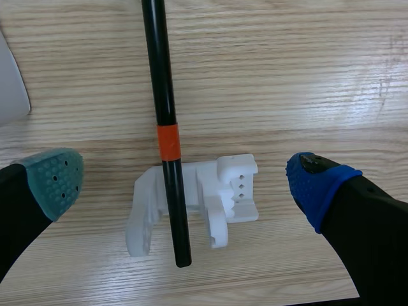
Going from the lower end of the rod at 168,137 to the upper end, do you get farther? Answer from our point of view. No.
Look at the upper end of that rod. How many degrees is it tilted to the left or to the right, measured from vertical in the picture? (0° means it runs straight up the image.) 7 degrees to the left.
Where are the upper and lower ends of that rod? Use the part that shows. 151,0 and 184,266
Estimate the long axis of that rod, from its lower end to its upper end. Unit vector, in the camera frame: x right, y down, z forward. x=-0.07, y=-0.94, z=-0.34
